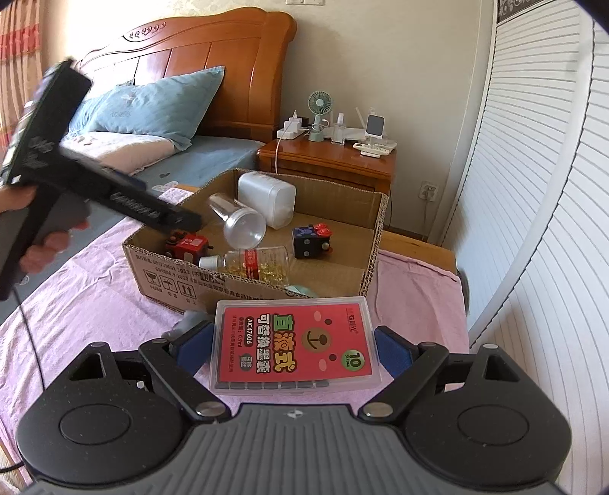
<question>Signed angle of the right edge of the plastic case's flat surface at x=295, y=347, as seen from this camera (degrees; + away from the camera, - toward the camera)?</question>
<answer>1</answer>
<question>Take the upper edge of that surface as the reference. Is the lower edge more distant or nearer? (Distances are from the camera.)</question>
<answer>Nearer.</answer>
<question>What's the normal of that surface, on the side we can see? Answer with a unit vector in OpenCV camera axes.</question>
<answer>(0.03, -0.71, -0.71)</answer>
